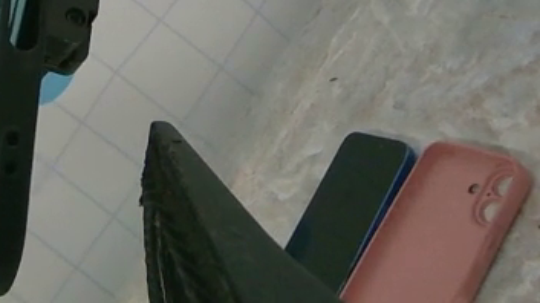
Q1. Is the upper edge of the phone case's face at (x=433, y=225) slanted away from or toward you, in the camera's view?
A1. Away.

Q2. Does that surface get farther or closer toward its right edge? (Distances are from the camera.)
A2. Closer.

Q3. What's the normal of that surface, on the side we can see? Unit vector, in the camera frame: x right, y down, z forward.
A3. (-0.67, -0.54, -0.51)

